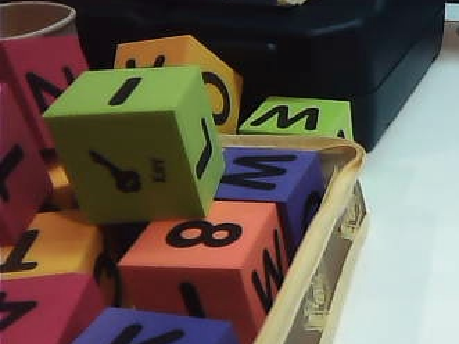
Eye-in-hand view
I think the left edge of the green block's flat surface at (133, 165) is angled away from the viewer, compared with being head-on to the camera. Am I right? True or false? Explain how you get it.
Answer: Normal (right, down, forward): (-0.19, 0.47, -0.86)
Result: true
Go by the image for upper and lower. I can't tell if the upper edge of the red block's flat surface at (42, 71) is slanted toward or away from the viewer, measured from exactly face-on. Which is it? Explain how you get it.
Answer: Normal (right, down, forward): (0.91, -0.16, -0.39)
Result: away
